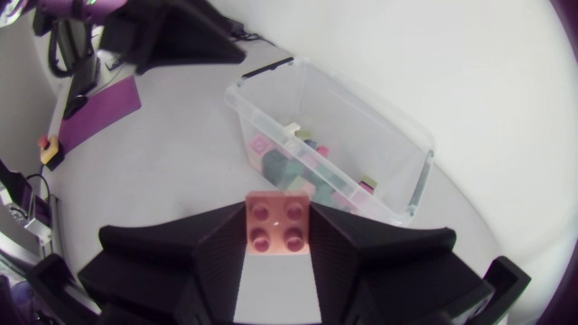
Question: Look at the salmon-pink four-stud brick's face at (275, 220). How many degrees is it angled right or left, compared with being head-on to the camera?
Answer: 0°

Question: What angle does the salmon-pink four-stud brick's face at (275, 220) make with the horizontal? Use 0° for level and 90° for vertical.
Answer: 37°

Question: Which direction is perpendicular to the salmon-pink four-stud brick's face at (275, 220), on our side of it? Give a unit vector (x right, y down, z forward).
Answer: (0.06, 0.02, -1.00)

